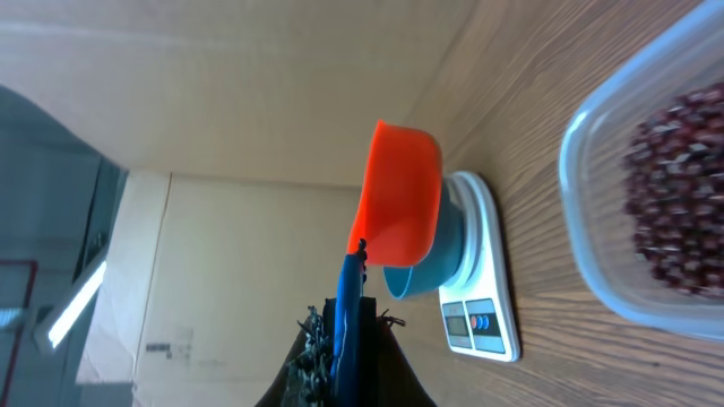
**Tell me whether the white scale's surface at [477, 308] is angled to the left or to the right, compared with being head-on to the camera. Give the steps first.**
Normal (right, down, forward): (-0.98, 0.06, -0.21)
Result: to the left

